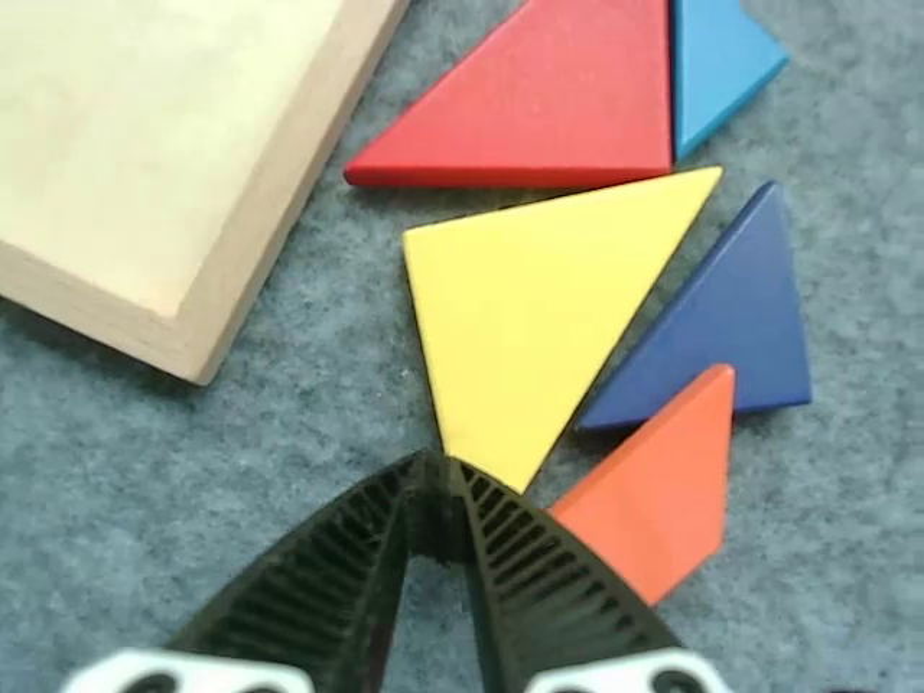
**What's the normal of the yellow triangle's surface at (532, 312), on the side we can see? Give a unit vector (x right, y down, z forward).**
x=0.01, y=-0.10, z=-0.99

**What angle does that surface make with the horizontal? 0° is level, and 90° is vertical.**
2°

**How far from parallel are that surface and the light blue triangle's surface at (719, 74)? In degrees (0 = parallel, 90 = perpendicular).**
1°

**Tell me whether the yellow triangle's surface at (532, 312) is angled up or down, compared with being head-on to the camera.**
up

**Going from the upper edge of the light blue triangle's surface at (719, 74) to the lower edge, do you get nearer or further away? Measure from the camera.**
nearer

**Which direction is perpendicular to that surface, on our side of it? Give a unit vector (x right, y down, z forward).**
x=0.02, y=-0.12, z=-0.99

